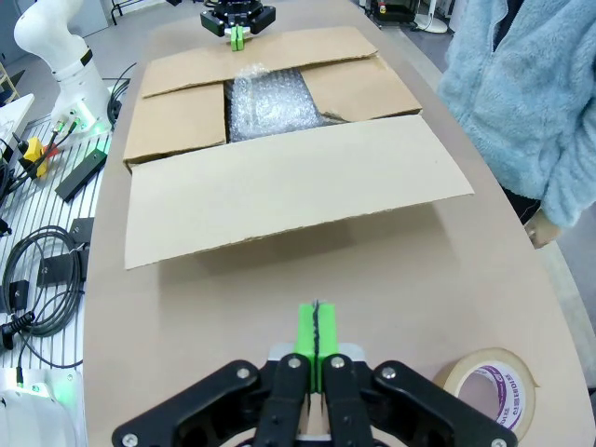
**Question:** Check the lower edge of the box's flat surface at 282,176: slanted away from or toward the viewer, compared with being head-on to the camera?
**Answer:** Toward the viewer

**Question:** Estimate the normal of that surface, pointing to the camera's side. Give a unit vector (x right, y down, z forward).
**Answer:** x=-0.03, y=-0.54, z=-0.84

